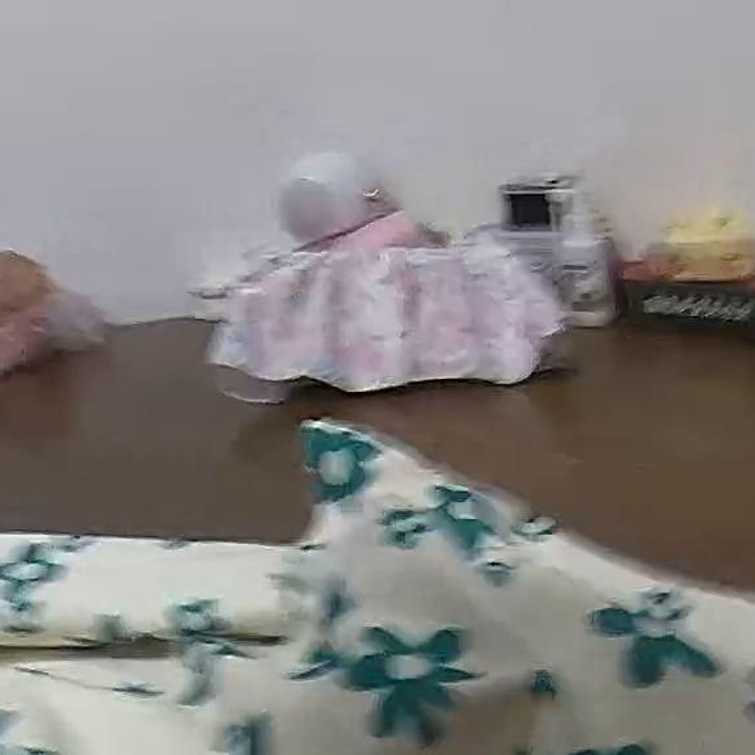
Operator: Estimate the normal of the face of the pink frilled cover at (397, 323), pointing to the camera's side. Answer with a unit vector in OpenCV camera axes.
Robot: x=-0.01, y=-0.48, z=-0.87
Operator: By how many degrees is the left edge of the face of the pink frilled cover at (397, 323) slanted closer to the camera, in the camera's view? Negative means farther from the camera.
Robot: 1
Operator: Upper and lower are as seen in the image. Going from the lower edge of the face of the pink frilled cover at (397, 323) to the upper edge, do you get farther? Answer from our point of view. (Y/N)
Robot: Y
